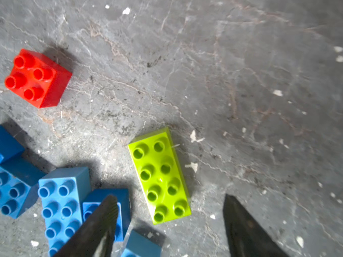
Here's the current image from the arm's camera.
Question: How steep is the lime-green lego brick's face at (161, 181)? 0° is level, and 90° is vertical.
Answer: 2 degrees

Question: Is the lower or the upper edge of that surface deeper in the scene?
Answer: the lower edge

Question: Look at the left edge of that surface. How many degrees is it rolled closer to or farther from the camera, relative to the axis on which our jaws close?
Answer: farther from the camera by 2 degrees

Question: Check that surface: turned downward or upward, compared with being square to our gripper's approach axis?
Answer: upward

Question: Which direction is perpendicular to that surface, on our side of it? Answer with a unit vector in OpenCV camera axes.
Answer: (-0.05, 0.19, -0.98)

